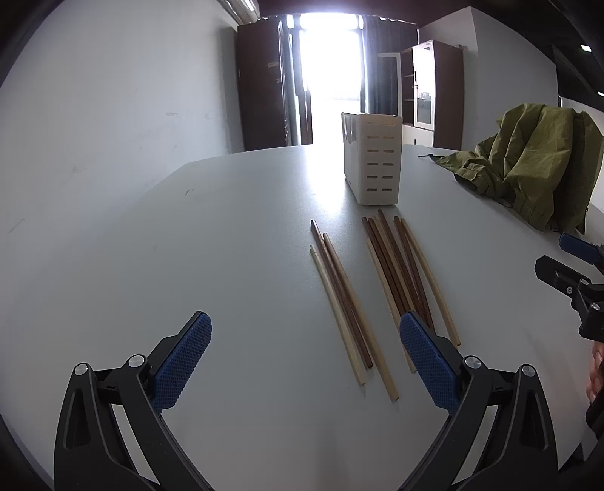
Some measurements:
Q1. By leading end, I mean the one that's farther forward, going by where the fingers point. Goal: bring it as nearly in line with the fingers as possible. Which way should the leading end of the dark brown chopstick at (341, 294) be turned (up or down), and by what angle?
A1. Turn it 21° down

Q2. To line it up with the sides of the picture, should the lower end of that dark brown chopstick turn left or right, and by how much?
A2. Turn it 22° left

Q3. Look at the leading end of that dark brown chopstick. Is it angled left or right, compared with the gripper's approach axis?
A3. Left

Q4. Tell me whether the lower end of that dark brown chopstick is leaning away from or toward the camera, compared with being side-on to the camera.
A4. Toward the camera

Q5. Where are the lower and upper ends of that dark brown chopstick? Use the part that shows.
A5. (369, 368) and (310, 220)

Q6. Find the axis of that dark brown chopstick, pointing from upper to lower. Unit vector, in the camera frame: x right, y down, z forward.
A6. (0.17, 0.56, -0.81)

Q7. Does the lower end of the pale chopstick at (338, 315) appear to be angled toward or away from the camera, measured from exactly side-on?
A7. Toward the camera

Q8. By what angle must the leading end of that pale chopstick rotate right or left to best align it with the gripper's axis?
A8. Turn it 11° right

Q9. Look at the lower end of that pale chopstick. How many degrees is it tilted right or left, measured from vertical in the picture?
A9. 20° right

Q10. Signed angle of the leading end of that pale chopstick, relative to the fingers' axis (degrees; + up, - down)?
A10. 22

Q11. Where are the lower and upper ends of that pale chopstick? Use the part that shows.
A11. (364, 385) and (312, 244)

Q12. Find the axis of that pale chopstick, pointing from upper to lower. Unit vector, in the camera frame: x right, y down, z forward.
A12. (0.18, 0.57, -0.80)

